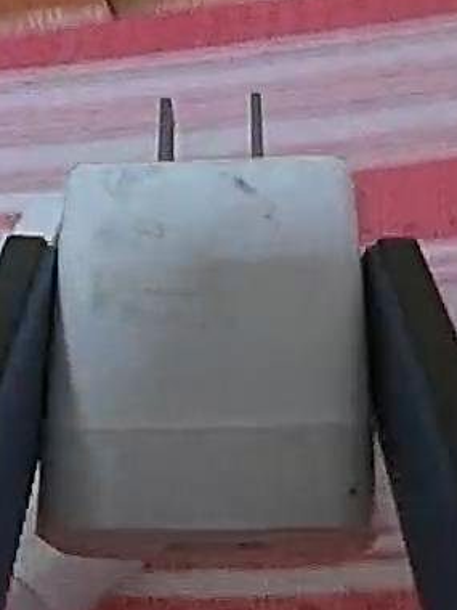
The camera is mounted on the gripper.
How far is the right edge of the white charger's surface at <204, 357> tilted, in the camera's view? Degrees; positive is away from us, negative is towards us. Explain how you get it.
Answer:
Normal (right, down, forward): (-0.05, -0.35, -0.94)
Result: -5
